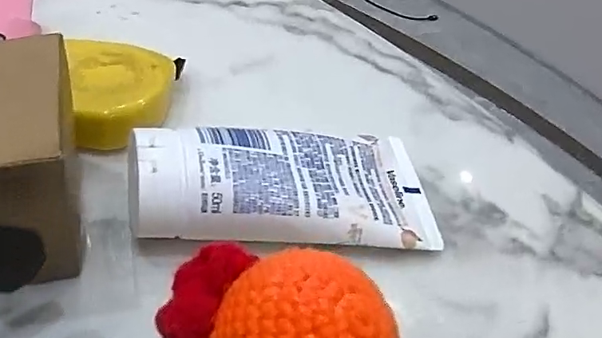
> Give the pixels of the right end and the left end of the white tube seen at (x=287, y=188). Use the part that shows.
(x=448, y=204) and (x=125, y=180)
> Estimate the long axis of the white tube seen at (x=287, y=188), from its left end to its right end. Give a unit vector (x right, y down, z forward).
x=0.88, y=0.08, z=0.46
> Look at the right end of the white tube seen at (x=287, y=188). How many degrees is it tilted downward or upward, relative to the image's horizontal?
4° down
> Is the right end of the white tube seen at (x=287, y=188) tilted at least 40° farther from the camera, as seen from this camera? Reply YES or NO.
NO
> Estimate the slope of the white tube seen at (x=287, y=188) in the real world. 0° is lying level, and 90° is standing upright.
12°
